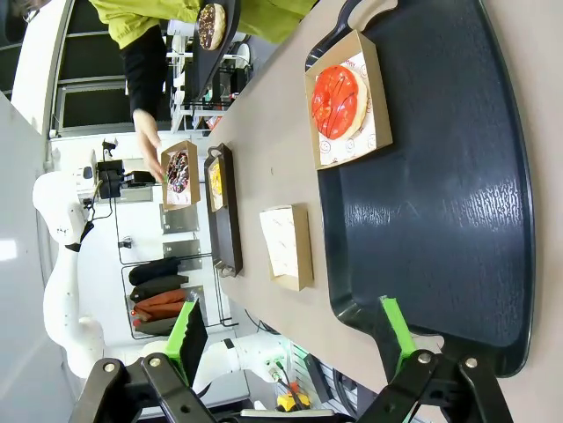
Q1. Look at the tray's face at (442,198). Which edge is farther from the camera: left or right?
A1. left

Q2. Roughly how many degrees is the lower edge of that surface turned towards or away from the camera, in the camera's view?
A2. away by 4°

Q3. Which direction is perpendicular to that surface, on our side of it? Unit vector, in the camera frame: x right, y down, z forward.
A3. x=-0.90, y=0.08, z=-0.44

